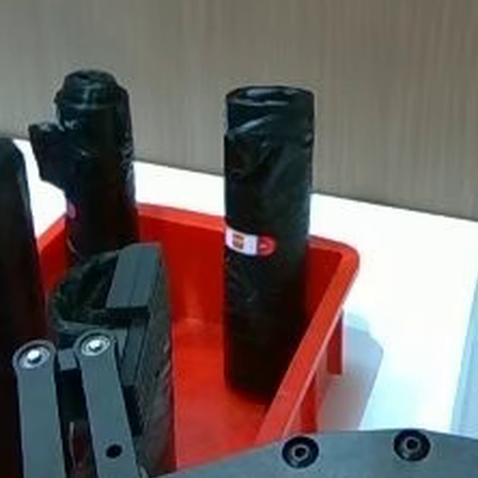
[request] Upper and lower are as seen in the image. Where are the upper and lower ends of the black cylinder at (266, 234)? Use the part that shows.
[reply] (272, 88) and (259, 395)
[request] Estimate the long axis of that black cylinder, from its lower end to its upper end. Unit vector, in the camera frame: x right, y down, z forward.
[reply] x=0.02, y=-0.89, z=-0.45
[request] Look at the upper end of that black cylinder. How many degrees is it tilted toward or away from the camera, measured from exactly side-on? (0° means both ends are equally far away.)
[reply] Toward by 27°.
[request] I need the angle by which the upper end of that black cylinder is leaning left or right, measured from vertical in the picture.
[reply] Right by 2°.
